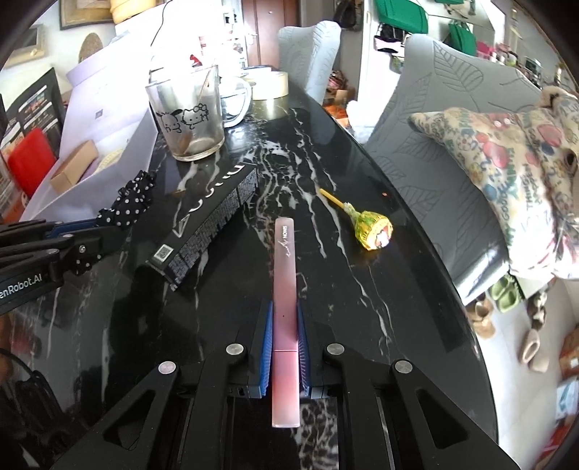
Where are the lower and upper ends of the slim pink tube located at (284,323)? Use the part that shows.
(284,427) and (284,217)

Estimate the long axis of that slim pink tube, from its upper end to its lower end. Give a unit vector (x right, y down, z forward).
x=0.02, y=0.78, z=-0.62

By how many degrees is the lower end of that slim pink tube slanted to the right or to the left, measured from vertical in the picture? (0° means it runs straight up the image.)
0 deg

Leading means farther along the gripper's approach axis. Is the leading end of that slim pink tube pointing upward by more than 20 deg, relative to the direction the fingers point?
yes

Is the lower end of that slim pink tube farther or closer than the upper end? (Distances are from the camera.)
closer

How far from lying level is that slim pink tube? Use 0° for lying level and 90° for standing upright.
1 deg

